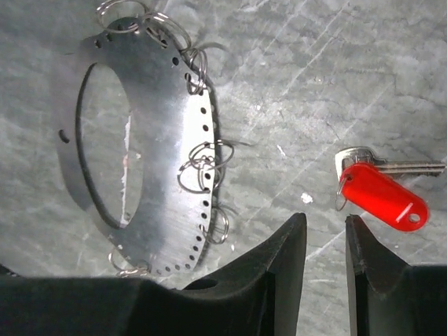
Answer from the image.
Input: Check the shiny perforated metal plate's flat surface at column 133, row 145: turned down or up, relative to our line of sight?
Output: down
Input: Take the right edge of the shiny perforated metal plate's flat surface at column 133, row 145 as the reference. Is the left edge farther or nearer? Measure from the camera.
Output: farther
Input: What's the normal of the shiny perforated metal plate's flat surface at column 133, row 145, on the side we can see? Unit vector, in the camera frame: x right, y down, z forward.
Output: (-0.56, 0.37, -0.74)
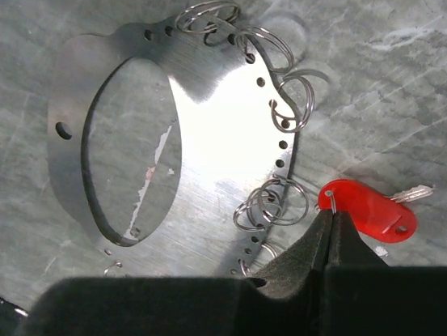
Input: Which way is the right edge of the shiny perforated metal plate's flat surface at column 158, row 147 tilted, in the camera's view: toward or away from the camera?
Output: toward
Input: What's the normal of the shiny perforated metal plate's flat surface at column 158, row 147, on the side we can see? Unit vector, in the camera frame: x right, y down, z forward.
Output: (-0.46, 0.46, -0.76)
